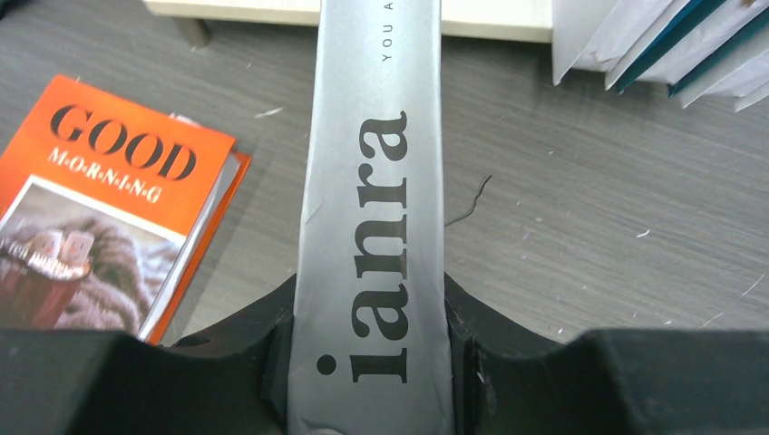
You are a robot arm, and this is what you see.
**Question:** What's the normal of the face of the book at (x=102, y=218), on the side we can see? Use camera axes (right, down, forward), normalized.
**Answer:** x=-0.02, y=-0.27, z=-0.96

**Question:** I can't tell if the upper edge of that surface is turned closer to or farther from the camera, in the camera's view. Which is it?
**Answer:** farther from the camera

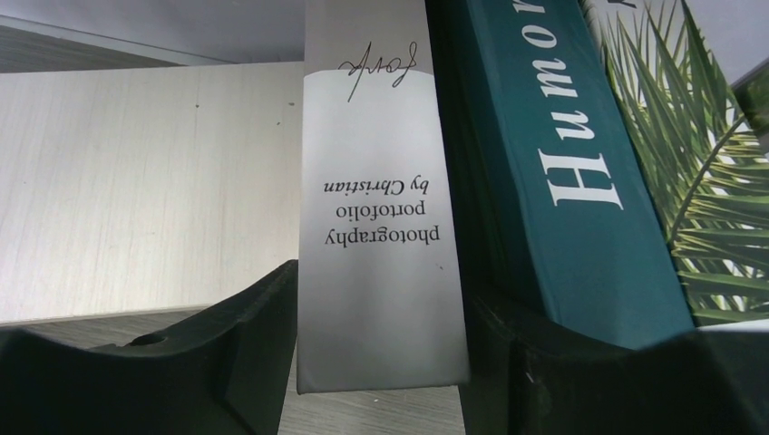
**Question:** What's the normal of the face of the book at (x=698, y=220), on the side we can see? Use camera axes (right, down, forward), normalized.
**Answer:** x=0.03, y=-0.36, z=-0.93

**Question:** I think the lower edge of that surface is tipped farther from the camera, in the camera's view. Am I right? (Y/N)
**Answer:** N

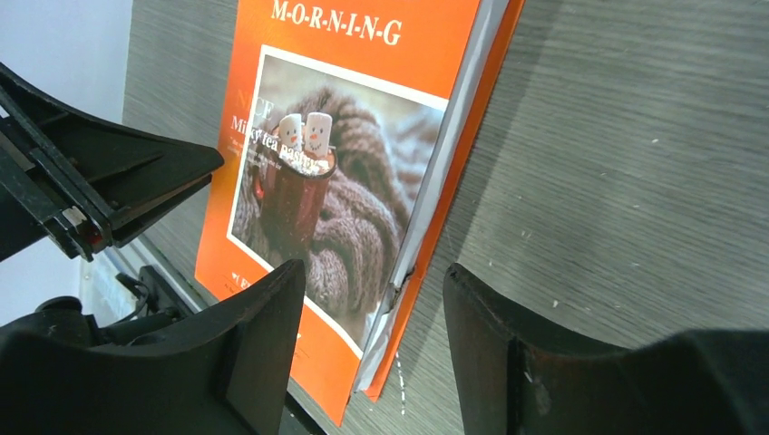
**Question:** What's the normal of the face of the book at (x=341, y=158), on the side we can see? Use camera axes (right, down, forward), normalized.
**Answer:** x=-0.63, y=0.06, z=-0.77

